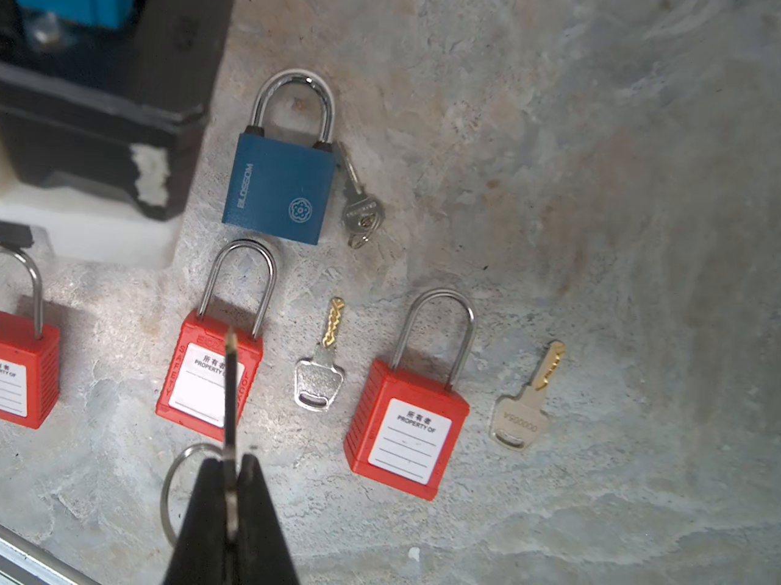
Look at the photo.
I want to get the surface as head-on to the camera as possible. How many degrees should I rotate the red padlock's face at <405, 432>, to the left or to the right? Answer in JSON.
{"turn": "left", "degrees": 18}
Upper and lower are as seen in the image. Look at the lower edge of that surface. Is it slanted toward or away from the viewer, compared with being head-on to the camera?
Away
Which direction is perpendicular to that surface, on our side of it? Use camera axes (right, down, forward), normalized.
(0.28, 0.20, -0.94)
